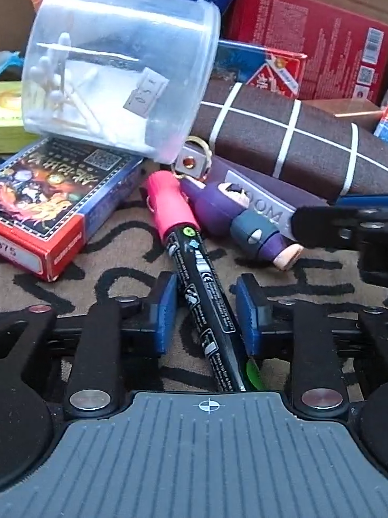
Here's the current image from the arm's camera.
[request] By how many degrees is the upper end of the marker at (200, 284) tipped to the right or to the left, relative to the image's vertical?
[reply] Left by 22 degrees
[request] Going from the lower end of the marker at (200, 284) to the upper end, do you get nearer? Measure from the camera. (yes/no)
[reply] No
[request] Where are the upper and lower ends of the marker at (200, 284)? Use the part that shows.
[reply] (156, 171) and (246, 395)
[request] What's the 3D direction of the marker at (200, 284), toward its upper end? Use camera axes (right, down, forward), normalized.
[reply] (-0.27, -0.67, 0.69)
